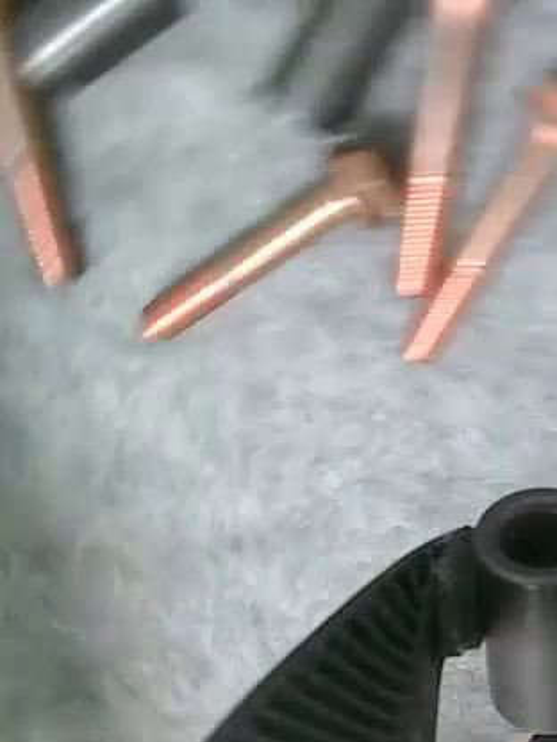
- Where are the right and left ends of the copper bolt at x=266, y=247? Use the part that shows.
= x=385, y=167 and x=139, y=333
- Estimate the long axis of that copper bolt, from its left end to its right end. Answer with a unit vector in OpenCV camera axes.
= [0.69, -0.45, -0.57]
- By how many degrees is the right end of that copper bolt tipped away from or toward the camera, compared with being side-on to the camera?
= 32° toward
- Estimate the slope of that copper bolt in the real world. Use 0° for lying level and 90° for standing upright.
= 5°
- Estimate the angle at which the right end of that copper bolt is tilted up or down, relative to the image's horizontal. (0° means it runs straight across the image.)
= 34° up
